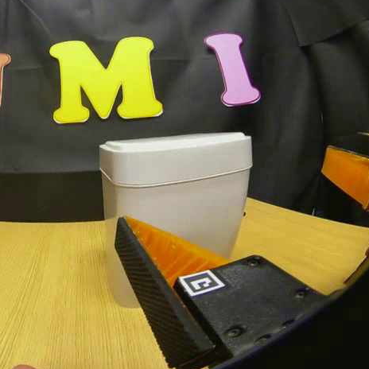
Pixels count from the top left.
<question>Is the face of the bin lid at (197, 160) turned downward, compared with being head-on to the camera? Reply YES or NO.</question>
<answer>YES</answer>
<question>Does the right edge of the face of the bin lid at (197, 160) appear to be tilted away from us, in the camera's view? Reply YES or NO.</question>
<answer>YES</answer>
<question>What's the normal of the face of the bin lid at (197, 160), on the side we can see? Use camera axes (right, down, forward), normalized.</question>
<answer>(0.44, 0.26, -0.86)</answer>
